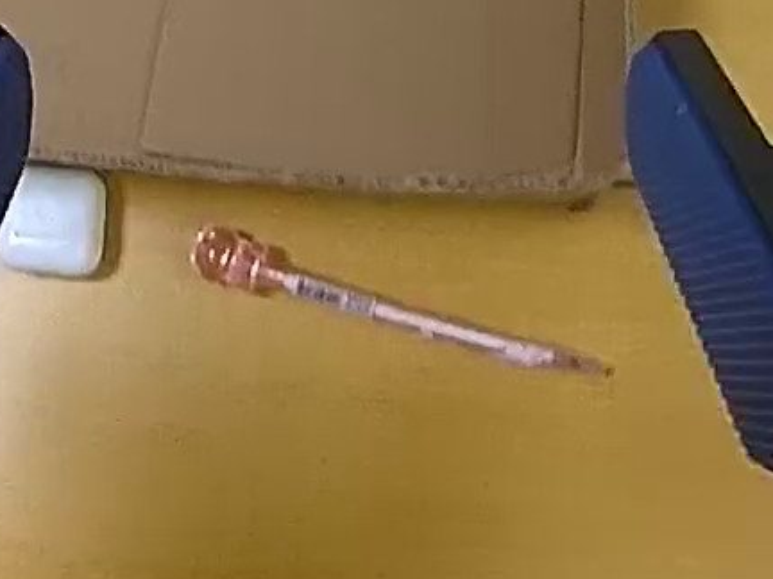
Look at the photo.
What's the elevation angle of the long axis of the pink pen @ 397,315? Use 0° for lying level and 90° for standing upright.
0 degrees.

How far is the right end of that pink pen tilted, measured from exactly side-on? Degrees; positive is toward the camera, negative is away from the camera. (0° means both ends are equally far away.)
1

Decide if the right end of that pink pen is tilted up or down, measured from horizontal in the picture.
Down.

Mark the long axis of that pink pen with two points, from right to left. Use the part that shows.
606,372 and 193,245

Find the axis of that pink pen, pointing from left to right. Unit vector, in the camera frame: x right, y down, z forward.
x=0.95, y=0.32, z=-0.03

